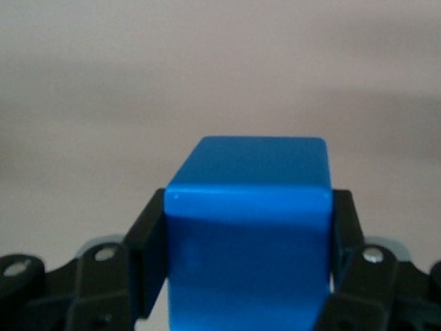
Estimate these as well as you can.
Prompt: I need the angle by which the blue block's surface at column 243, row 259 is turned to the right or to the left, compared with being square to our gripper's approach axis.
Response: 2 deg left

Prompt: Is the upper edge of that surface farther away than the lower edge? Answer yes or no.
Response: no

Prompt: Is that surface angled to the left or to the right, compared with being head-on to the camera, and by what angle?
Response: 8 deg left

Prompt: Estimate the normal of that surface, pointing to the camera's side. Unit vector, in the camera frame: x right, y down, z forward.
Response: [-0.17, 0.31, -0.94]

